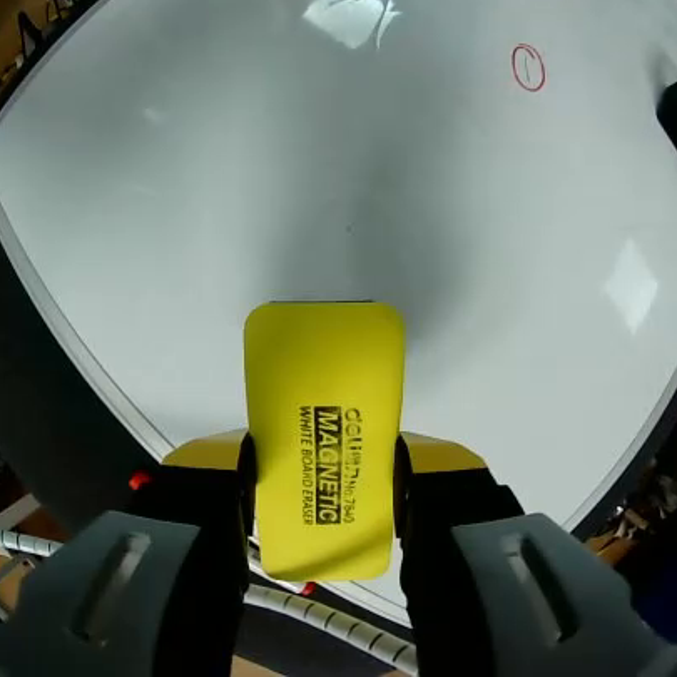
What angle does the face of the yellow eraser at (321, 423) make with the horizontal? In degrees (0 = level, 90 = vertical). 4 degrees
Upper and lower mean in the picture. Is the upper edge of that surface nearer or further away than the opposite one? nearer
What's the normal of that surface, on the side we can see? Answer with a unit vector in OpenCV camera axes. (0.03, 0.07, -1.00)
